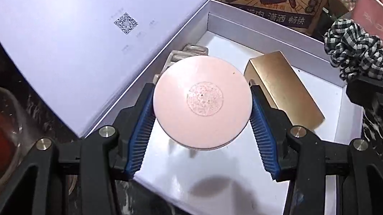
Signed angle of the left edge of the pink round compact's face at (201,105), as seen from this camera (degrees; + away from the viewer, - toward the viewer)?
-2
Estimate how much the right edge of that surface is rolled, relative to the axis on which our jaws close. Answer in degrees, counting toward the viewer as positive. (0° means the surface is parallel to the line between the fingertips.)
-1
